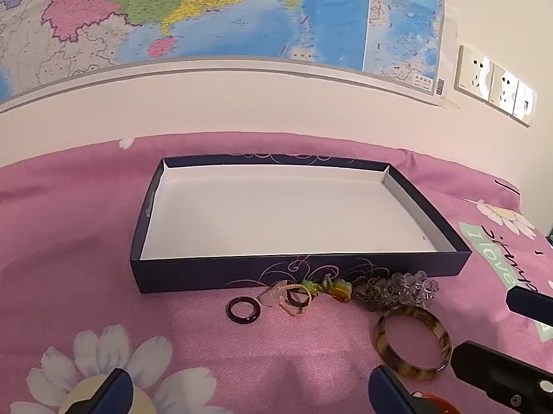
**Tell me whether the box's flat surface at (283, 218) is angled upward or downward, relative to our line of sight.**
upward

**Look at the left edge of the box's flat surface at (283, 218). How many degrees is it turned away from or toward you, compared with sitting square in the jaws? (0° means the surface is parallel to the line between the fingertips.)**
toward me by 2 degrees

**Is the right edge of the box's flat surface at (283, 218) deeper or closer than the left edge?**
deeper

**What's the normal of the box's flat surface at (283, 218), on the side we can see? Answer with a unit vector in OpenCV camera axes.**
(0.11, -0.84, -0.53)

